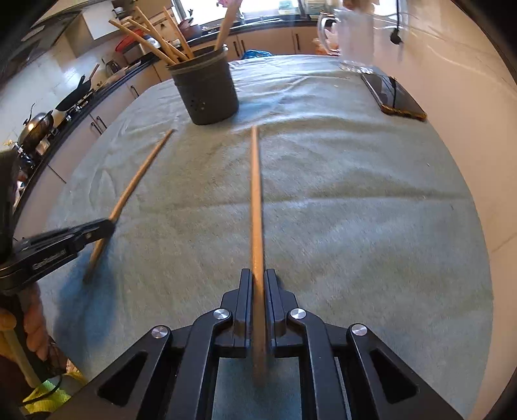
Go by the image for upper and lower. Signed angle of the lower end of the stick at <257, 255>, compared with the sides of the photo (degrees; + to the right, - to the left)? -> 1
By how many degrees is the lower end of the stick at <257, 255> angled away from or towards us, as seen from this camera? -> towards by 35 deg
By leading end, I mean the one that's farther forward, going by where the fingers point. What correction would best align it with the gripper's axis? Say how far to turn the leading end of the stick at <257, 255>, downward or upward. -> turn it down by 44 deg
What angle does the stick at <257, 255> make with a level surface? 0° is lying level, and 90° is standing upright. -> 1 deg
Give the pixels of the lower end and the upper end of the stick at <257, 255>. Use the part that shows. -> <260, 383> and <254, 126>
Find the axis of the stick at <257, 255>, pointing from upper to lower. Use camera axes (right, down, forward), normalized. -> x=0.03, y=0.82, z=-0.57
